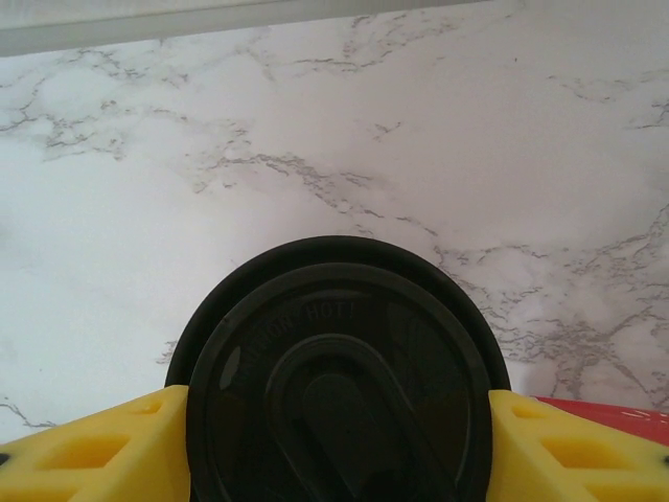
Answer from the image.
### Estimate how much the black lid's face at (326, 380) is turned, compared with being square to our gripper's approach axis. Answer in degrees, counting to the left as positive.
-1

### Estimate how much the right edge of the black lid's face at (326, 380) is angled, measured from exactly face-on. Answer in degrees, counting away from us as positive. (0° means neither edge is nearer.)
-1

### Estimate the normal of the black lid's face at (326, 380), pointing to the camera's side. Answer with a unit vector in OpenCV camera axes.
(0.00, -0.23, -0.97)

